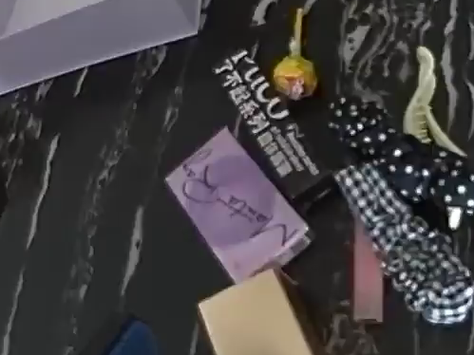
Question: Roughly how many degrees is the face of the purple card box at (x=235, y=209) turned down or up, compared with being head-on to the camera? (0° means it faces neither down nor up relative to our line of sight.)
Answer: 23 deg up.

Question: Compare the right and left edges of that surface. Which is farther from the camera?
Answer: The left edge.

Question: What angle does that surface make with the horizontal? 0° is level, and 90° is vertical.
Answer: 1 deg.

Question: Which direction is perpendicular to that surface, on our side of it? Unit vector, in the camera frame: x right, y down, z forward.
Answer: x=-0.39, y=-0.41, z=-0.82

